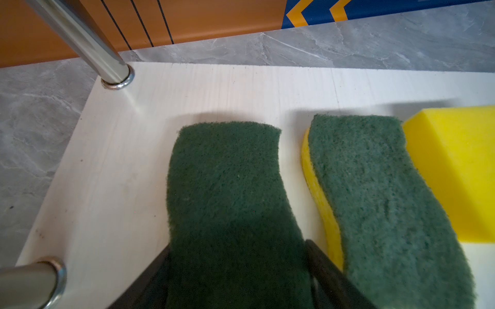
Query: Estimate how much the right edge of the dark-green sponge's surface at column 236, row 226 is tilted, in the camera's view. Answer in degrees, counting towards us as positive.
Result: -1
